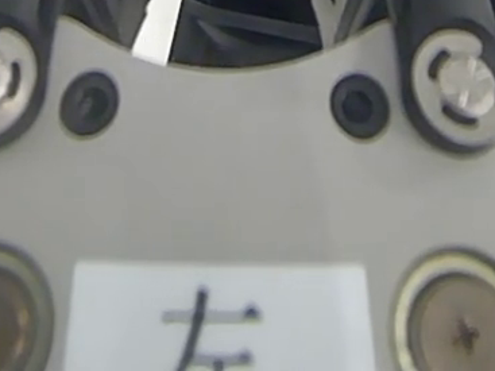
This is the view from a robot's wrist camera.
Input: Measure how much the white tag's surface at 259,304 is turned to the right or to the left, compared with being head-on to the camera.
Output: to the right by 4°
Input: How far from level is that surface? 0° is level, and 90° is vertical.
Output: 52°
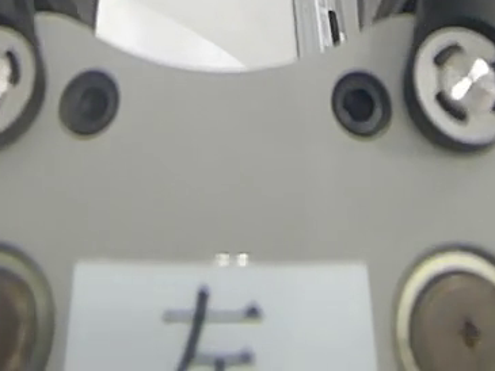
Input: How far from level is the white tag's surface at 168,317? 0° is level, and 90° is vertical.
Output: 46°
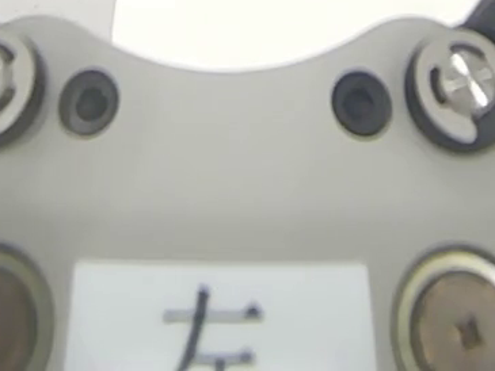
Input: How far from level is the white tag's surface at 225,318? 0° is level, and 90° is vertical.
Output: 14°
